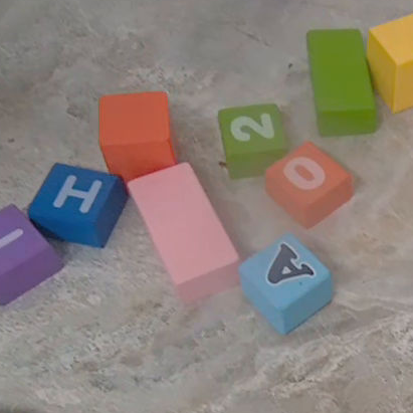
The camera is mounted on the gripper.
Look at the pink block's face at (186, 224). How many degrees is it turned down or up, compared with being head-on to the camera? 41 deg up
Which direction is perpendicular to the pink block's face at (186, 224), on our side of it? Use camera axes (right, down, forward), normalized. (-0.17, -0.66, -0.73)
